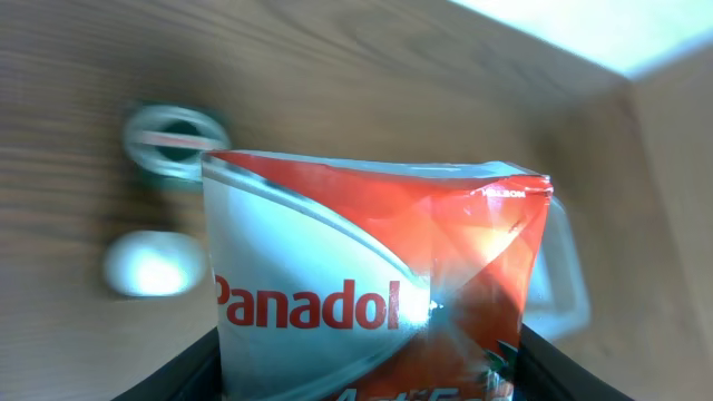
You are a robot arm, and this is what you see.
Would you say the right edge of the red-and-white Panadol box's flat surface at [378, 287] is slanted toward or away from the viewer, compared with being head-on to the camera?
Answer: away
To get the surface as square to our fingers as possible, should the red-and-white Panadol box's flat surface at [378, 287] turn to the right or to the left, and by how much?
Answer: turn it left by 7°
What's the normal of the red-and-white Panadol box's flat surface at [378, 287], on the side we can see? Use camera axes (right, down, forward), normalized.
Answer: [0.11, 0.06, -0.99]
